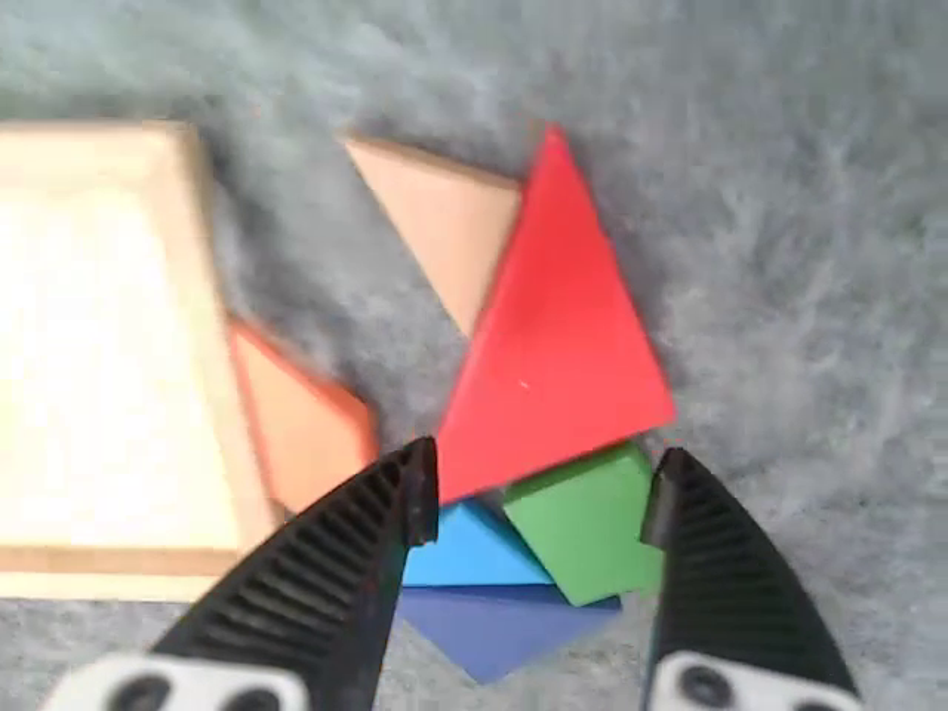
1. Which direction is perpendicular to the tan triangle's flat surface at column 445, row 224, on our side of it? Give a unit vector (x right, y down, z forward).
(-0.09, 0.48, -0.87)
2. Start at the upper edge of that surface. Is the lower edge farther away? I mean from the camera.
Yes
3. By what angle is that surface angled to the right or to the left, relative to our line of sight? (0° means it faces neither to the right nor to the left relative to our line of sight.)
To the left by 8 deg
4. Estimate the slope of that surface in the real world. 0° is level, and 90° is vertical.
3 deg
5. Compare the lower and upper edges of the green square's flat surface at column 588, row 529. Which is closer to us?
The upper edge
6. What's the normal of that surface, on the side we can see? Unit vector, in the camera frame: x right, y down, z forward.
(-0.08, 0.46, -0.88)
